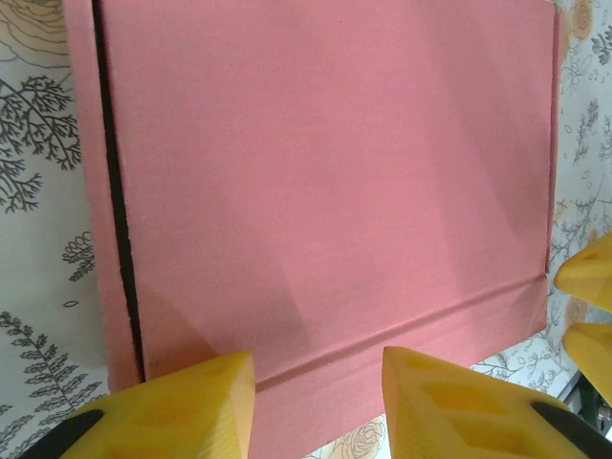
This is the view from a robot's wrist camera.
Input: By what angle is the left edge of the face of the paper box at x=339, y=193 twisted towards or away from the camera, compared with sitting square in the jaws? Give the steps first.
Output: Normal (right, down, forward): (0.53, 0.07, -0.84)
Line between the fingertips: (1.00, -0.02, -0.02)
Result: Towards by 33 degrees
